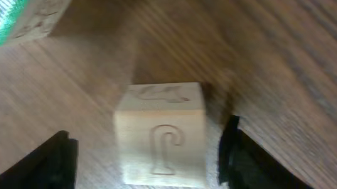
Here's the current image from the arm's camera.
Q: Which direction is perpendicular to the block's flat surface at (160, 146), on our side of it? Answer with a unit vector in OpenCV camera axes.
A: (-0.04, 0.36, -0.93)
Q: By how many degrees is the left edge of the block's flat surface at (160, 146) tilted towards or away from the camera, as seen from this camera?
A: Away from the camera by 5 degrees.
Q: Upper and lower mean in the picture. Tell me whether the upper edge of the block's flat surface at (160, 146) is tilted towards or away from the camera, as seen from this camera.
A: Towards the camera.
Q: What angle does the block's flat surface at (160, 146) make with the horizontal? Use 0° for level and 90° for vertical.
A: 1 degree.
